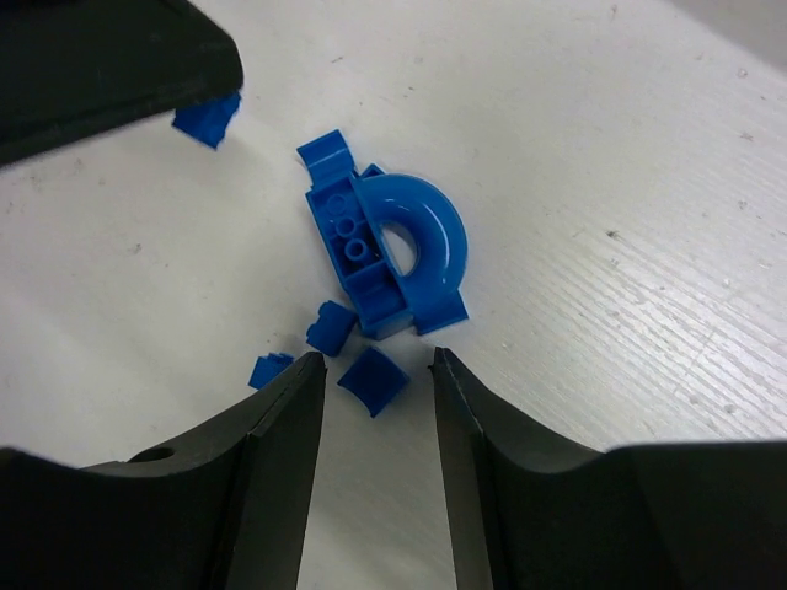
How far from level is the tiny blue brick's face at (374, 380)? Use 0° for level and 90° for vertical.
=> 0°.
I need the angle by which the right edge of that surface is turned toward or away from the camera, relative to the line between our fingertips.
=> 10° toward.
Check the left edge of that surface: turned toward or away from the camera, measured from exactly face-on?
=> Away.
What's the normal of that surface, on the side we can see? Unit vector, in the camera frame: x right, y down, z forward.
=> (-0.18, -0.10, -0.98)
